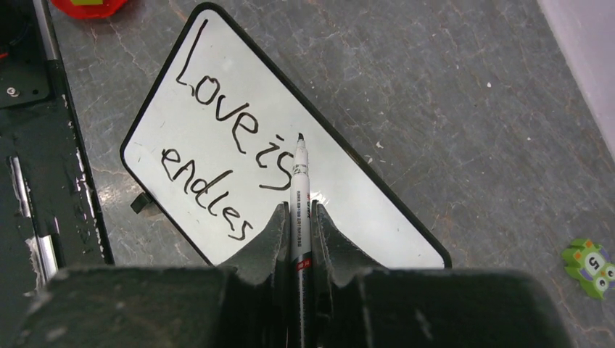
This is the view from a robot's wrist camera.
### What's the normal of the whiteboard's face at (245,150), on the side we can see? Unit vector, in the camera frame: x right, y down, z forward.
x=-0.38, y=0.30, z=-0.88

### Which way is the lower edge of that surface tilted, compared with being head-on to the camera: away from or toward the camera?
away from the camera

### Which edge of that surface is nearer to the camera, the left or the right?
the right edge

